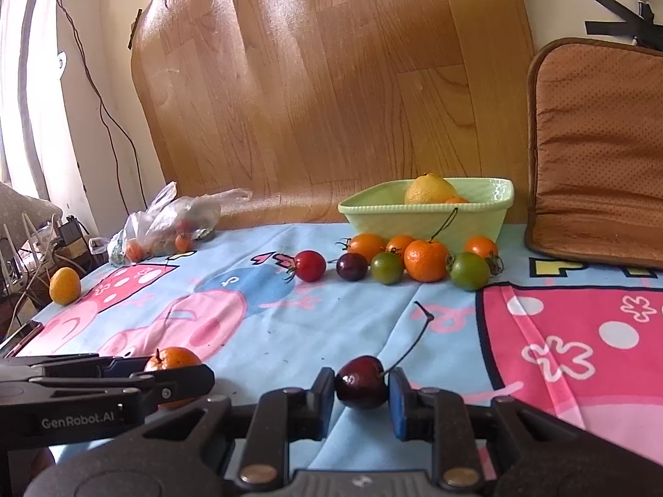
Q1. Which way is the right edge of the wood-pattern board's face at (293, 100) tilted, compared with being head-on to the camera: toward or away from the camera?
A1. toward the camera

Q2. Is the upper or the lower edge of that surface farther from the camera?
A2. the lower edge

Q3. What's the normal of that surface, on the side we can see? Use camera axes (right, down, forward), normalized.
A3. [-0.49, 0.47, -0.73]

